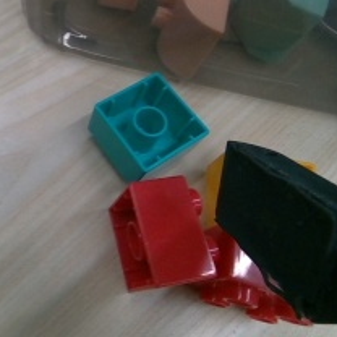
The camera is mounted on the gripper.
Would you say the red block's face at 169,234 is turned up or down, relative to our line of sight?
up
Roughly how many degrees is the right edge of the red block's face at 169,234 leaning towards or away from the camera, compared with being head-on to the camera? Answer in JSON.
{"direction": "away", "degrees": 19}
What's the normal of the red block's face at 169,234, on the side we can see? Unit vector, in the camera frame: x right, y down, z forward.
[0.31, -0.36, -0.88]
